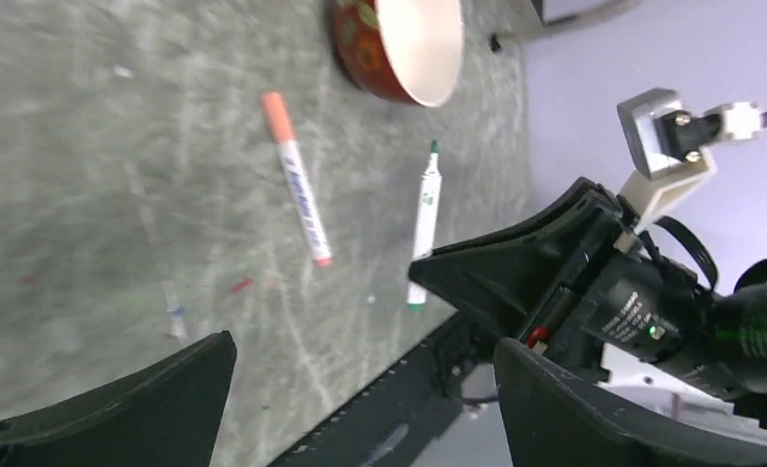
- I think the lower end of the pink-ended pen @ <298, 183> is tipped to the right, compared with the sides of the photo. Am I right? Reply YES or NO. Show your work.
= Ends: lower <325, 266>; upper <270, 92>
Result: YES
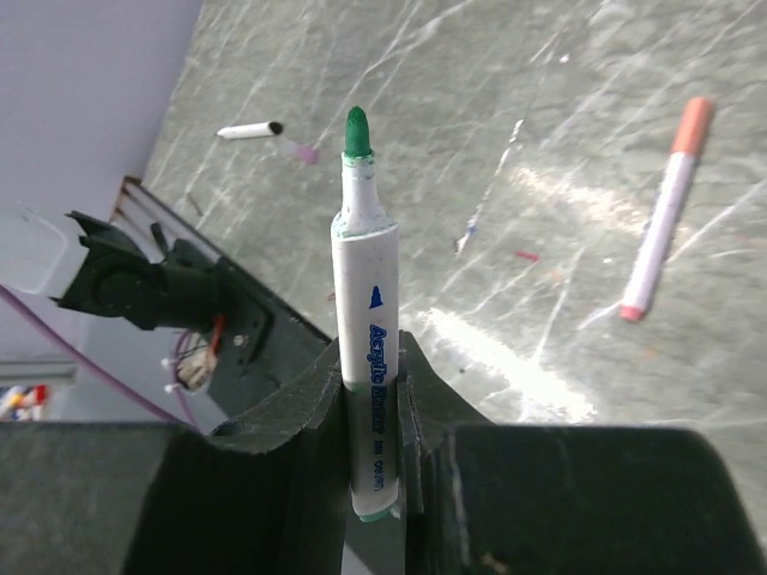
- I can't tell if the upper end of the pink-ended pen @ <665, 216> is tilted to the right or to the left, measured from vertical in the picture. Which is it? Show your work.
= Ends: upper <704, 97>; lower <630, 321>
Result: Right
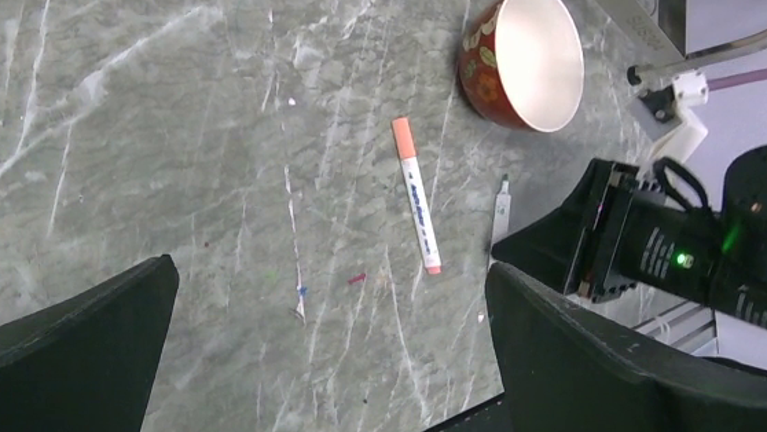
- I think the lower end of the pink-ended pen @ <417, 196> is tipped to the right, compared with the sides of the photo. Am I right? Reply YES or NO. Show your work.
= Ends: lower <435, 273>; upper <399, 119>
Result: YES
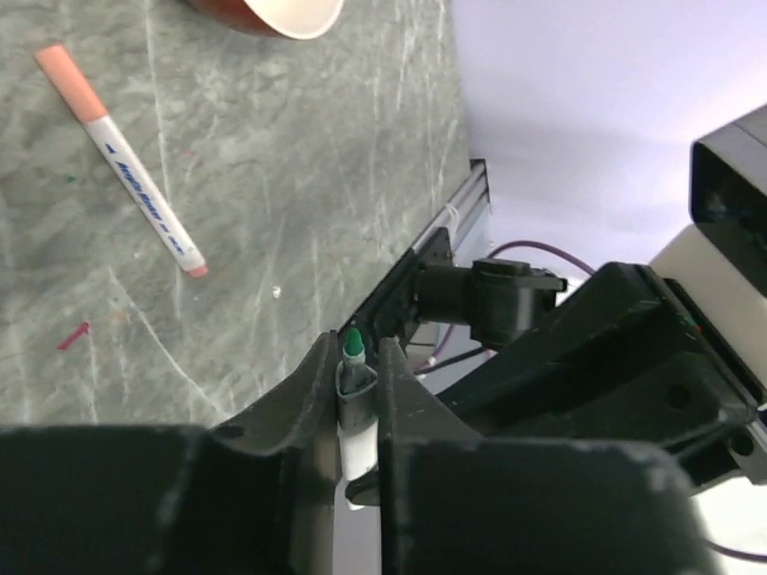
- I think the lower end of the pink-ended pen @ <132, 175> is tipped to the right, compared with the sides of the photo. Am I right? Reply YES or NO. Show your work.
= Ends: lower <201, 276>; upper <45, 48>
Result: YES
